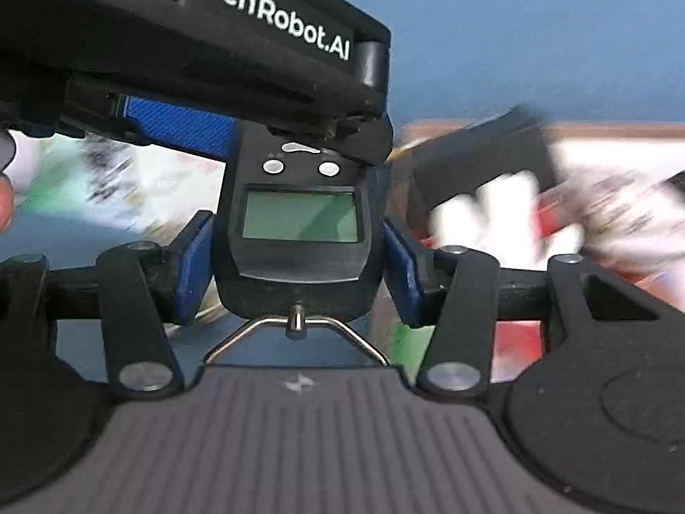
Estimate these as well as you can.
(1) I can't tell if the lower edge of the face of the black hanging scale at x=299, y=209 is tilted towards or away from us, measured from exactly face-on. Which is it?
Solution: Towards.
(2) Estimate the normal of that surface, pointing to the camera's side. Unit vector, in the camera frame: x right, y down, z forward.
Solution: [0.06, -0.32, -0.95]
